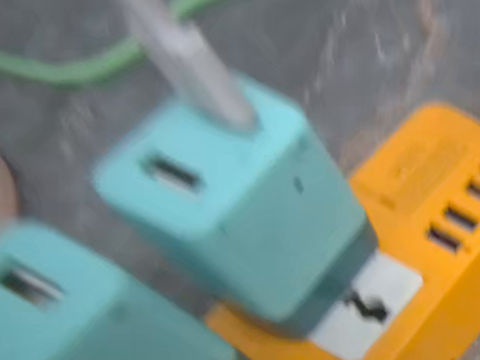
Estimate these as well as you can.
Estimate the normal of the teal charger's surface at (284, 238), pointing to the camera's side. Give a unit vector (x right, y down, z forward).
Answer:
x=0.64, y=0.28, z=-0.72
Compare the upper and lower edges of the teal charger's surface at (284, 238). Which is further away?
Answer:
lower
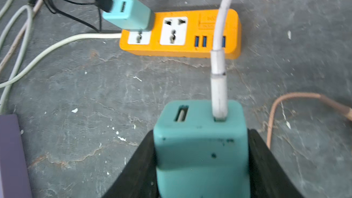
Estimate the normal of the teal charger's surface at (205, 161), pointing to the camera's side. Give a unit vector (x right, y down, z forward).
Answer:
x=-0.18, y=0.45, z=-0.87
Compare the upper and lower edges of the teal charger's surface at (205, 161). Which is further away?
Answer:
lower
